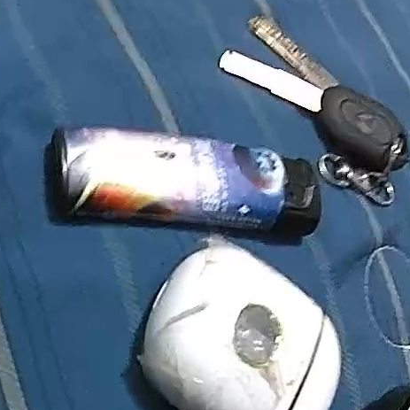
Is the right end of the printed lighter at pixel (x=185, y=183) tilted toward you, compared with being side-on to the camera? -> no
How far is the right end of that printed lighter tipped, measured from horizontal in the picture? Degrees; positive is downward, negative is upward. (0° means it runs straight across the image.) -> 5
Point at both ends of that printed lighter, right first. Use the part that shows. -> (x=321, y=201) and (x=47, y=176)
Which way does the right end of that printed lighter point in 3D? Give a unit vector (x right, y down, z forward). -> x=0.90, y=0.05, z=0.44
